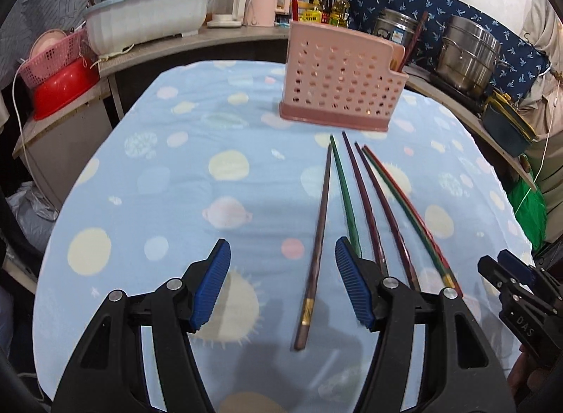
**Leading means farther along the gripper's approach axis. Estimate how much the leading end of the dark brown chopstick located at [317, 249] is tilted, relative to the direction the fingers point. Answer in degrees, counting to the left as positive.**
-15

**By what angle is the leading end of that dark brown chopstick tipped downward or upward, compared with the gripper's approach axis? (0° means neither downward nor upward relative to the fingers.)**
up by 31°

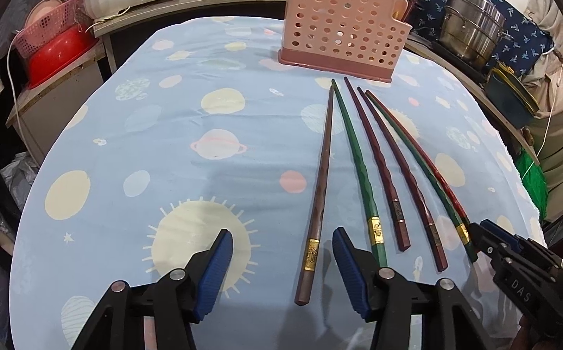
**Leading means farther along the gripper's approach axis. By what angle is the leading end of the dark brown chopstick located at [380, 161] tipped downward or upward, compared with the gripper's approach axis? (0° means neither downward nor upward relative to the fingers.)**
up by 37°

